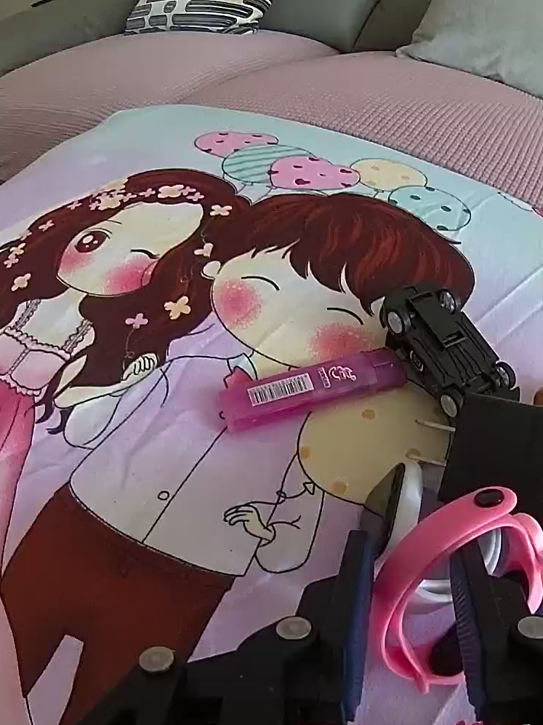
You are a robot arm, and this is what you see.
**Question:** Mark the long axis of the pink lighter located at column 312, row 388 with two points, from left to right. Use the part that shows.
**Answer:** column 222, row 415 and column 403, row 362

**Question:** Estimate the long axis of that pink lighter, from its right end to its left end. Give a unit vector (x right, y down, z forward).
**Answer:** x=-0.95, y=0.26, z=-0.16

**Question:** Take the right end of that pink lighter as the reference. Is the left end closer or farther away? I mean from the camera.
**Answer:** closer

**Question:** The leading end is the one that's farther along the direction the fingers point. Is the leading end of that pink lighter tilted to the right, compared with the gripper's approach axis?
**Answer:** yes

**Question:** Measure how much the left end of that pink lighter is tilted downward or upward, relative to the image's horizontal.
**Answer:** 16 deg down

